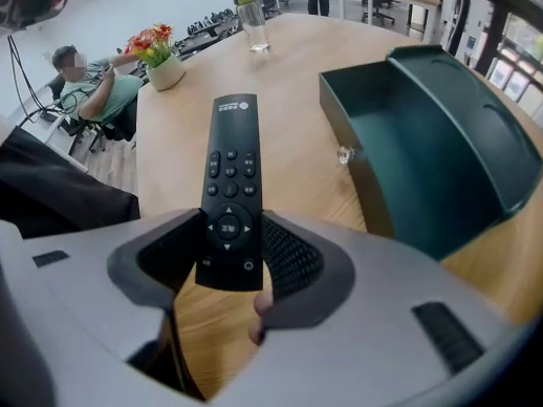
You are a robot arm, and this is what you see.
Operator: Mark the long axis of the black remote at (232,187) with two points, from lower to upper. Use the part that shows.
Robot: (229,290) and (235,94)
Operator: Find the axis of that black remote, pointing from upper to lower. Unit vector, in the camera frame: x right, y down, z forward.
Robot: (0.04, 1.00, -0.06)
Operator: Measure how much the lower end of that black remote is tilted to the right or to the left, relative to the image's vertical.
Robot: 2° left
